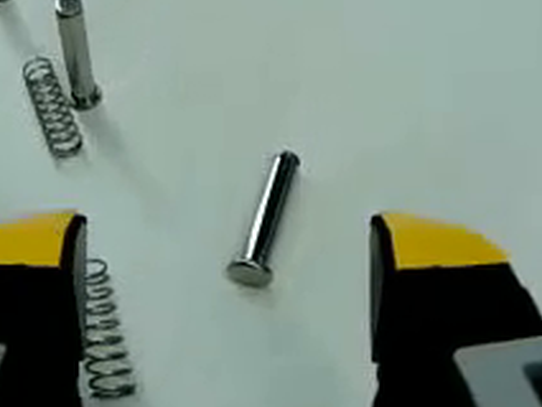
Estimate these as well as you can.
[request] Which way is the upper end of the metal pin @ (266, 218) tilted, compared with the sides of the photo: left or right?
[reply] right
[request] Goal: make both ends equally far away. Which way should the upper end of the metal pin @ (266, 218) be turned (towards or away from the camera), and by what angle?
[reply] turn it towards the camera by 36 degrees
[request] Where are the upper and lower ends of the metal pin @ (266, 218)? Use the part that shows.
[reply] (287, 150) and (245, 286)
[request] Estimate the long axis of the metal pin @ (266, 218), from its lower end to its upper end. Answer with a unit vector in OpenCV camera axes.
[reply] [0.22, -0.77, 0.60]
